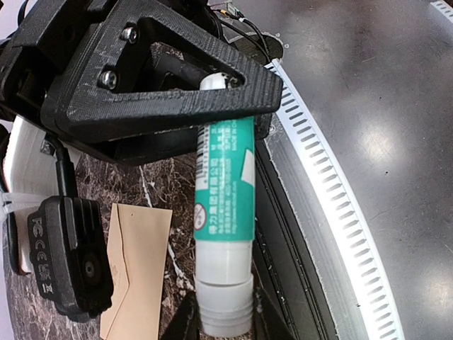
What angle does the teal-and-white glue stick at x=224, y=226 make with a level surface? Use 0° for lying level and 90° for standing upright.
7 degrees.
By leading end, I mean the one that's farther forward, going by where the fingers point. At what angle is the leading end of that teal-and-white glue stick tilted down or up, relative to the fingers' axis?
Up by 56 degrees.
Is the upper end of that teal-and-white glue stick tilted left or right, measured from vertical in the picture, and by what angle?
Right by 1 degree.
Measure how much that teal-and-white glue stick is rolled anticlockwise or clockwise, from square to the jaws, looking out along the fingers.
Clockwise by 2 degrees.
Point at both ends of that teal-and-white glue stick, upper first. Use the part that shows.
x=225, y=116 and x=222, y=336
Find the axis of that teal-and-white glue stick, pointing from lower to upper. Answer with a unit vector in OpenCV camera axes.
x=0.01, y=-0.98, z=0.19
